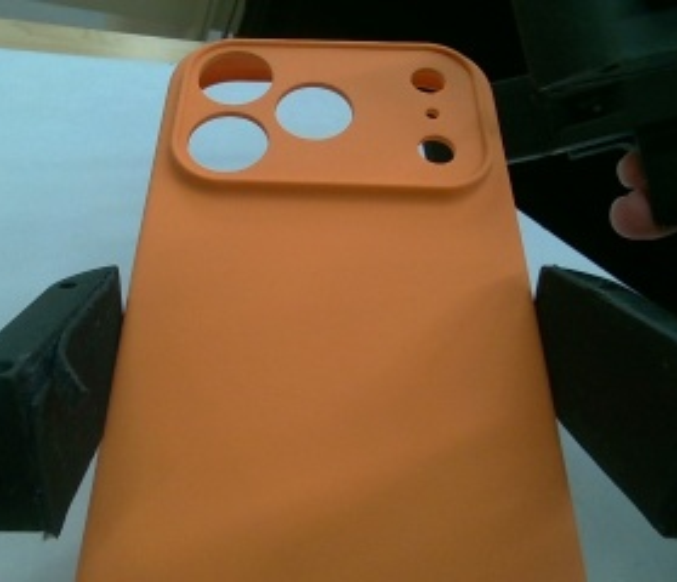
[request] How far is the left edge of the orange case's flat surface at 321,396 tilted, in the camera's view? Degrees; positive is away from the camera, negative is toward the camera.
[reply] -4
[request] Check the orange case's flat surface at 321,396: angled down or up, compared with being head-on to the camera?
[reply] up
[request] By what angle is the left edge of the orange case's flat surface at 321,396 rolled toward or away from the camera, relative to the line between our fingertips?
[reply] 1° away
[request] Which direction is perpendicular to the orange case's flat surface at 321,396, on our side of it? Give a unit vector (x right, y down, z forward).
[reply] [0.10, -0.38, -0.92]
